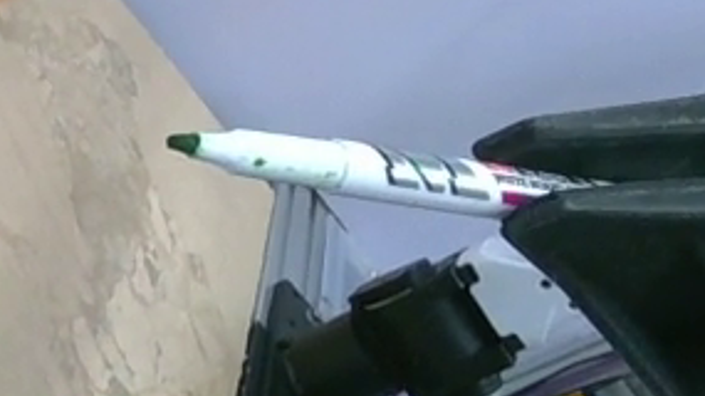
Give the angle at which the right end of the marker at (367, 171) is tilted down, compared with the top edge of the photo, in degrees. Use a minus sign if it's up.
8
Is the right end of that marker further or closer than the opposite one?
further
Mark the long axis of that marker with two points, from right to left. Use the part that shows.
(595, 204) and (166, 142)
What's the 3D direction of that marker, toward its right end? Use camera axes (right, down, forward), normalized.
(0.78, 0.12, 0.61)
